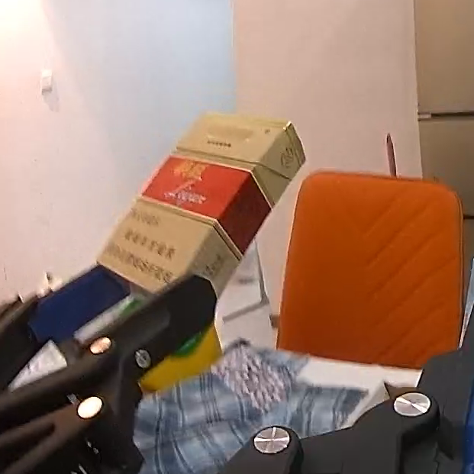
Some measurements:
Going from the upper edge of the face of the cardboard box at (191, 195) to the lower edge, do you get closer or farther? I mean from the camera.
closer
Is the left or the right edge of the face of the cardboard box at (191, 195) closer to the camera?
the right edge
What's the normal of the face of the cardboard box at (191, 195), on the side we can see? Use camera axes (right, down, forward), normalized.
x=-0.46, y=-0.58, z=-0.67
